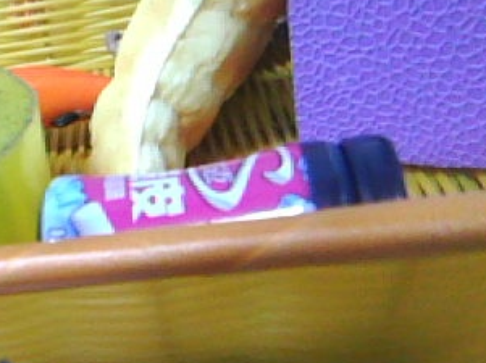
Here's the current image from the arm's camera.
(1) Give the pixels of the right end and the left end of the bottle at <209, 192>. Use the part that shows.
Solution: <402, 165> and <38, 215>
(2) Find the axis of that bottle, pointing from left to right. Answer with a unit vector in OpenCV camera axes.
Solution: (0.99, -0.14, 0.02)
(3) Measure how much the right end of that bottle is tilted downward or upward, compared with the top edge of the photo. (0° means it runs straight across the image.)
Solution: Up by 8 deg.
